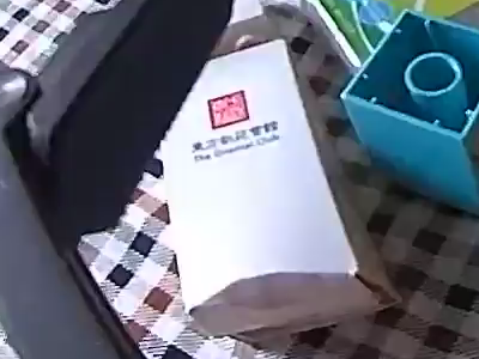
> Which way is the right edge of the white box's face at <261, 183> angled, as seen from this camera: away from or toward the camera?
toward
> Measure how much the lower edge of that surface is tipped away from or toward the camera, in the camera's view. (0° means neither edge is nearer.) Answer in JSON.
{"direction": "toward", "degrees": 32}
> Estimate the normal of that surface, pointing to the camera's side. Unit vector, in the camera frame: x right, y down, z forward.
x=-0.34, y=-0.50, z=-0.79
